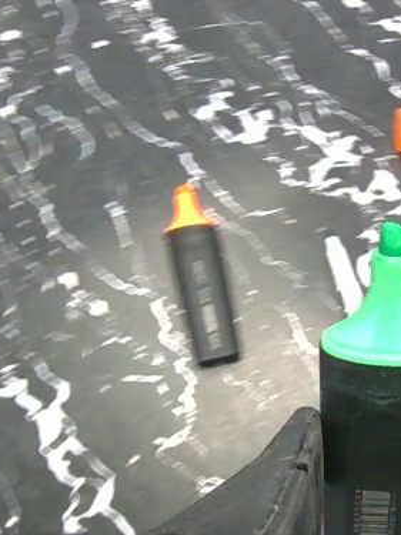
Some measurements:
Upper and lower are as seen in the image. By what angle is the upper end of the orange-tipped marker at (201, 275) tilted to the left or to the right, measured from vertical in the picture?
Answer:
11° to the left
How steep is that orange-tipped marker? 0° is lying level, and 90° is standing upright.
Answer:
4°
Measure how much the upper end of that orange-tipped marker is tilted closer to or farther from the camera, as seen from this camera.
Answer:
17° farther from the camera
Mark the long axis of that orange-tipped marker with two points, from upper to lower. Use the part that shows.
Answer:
(183, 183) and (219, 364)
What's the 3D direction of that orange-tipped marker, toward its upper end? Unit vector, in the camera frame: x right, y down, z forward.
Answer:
x=-0.17, y=-0.94, z=0.30
